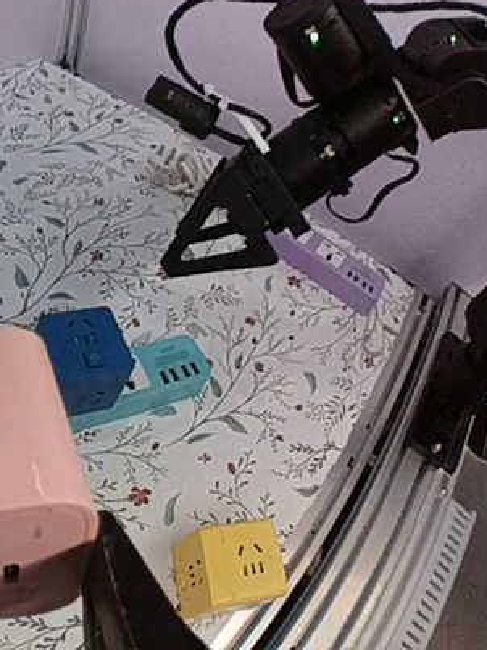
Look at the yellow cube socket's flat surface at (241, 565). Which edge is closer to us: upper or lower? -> the lower edge
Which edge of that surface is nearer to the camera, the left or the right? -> the left edge
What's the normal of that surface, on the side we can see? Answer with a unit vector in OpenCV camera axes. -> x=0.36, y=-0.62, z=-0.70
